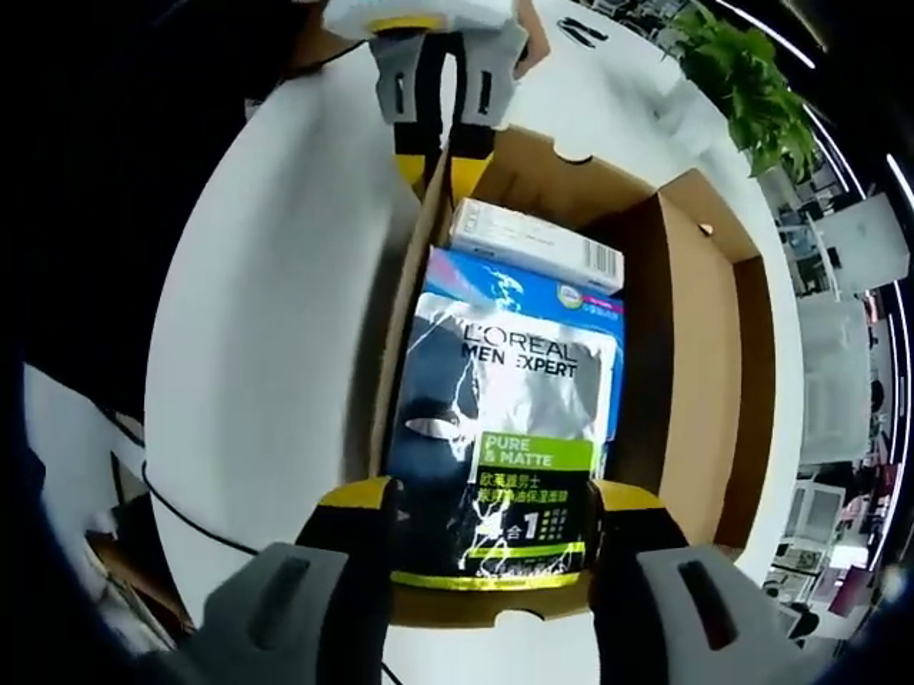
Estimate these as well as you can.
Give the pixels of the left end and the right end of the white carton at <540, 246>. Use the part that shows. <453, 221> and <625, 277>
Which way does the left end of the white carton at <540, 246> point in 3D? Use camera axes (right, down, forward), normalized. [-0.97, -0.19, -0.16]
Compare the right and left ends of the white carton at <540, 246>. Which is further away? Right.
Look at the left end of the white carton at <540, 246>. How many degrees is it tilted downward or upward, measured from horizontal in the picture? 18° up.
